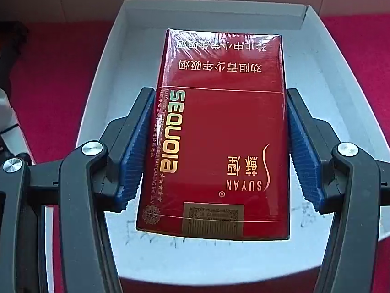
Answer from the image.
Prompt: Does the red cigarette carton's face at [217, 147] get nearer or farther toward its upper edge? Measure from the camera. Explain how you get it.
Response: Normal (right, down, forward): (-0.05, -0.22, -0.97)
Result: Farther.

